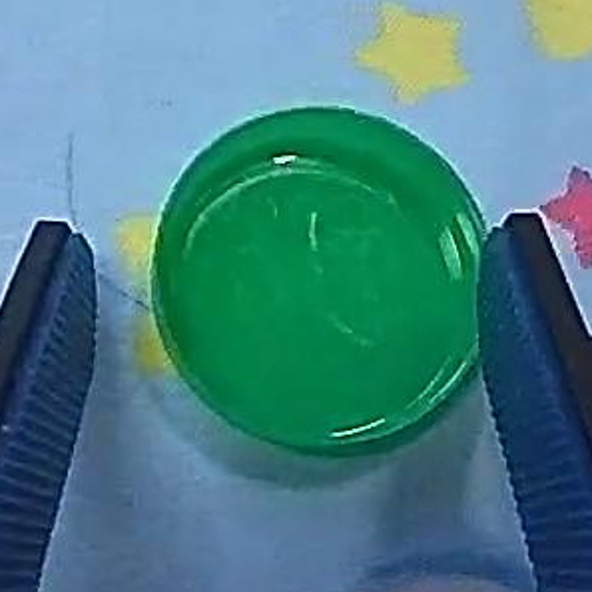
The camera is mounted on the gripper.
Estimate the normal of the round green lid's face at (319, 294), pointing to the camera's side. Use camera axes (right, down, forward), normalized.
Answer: (0.16, -0.10, -0.98)
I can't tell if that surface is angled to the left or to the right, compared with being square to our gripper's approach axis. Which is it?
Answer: right
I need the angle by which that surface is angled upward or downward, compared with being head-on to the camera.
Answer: 6° up
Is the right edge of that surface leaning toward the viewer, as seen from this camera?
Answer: no
